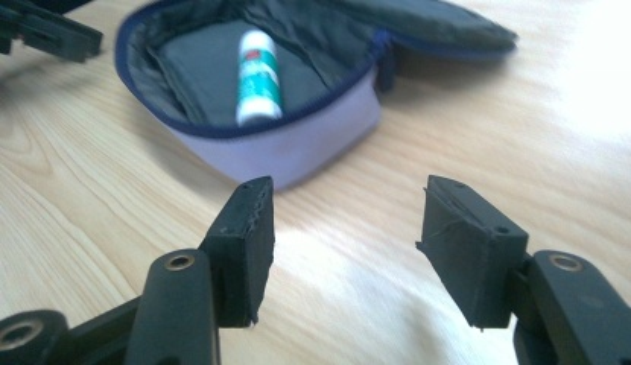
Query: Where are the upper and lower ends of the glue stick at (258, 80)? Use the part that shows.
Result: (255, 30) and (261, 126)
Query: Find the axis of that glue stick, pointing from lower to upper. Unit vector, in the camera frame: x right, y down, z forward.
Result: [-0.14, -0.76, 0.64]
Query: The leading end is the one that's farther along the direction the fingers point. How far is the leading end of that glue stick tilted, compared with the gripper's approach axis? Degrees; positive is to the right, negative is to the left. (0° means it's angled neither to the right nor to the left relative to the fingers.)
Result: -10
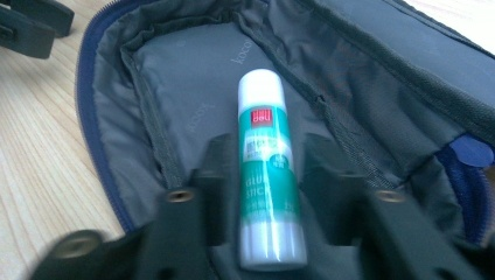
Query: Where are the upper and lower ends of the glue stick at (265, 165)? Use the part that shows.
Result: (260, 69) and (271, 269)
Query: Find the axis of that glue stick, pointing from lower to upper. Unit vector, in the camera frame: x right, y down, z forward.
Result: [-0.01, -0.85, 0.53]
